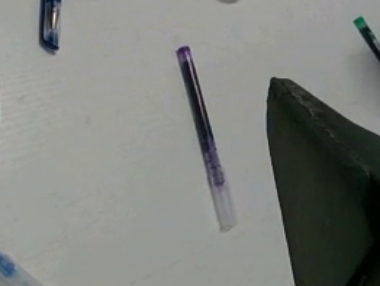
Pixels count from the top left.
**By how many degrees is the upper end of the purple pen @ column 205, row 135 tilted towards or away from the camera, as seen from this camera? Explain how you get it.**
Ends: upper column 182, row 46; lower column 230, row 230
Axis, lower to upper (right, down, forward): (-0.24, -0.97, 0.06)
Result: 4 deg away from the camera

